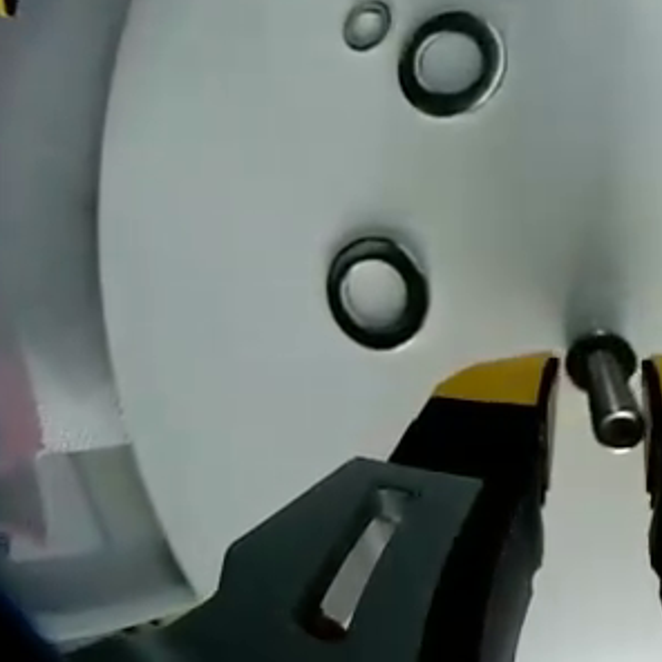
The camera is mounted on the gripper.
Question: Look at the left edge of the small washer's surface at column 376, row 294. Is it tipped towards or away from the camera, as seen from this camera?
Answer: Away

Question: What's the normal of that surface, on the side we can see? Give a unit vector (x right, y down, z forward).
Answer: x=-0.48, y=0.16, z=-0.86

